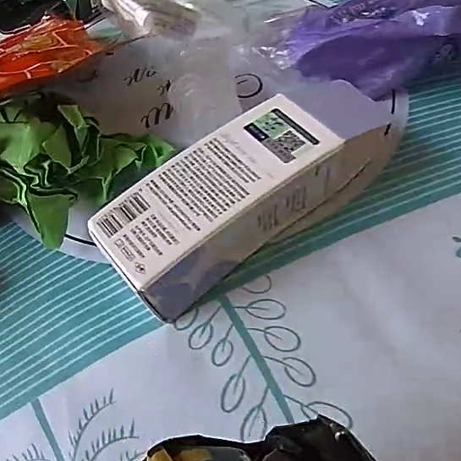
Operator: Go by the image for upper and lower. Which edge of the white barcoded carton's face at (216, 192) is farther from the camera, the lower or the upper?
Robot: The upper edge.
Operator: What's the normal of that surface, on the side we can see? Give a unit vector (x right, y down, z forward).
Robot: [-0.08, -0.51, -0.85]
